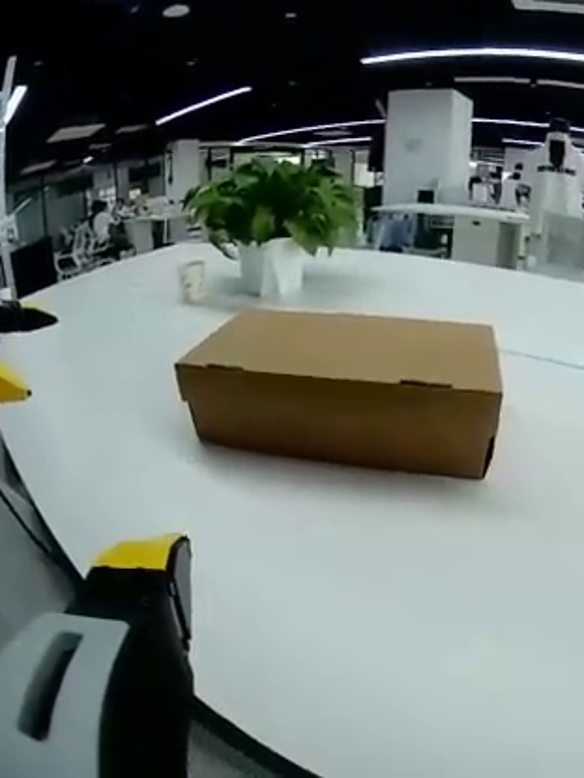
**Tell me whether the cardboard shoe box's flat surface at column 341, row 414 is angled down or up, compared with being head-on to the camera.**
Down

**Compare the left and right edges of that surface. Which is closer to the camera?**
The right edge

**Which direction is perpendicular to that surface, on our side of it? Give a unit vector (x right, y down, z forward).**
x=-0.37, y=0.52, z=-0.77

